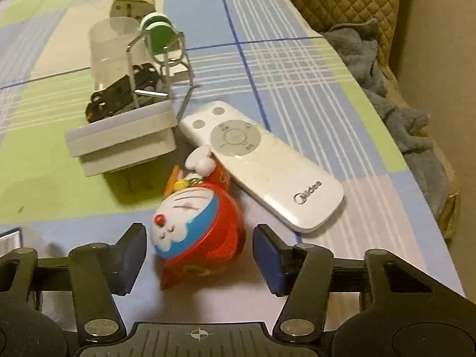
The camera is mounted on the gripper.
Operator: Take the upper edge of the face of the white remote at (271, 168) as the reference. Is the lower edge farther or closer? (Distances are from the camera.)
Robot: closer
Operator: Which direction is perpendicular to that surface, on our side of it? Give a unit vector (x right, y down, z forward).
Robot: (-0.01, -0.57, -0.82)
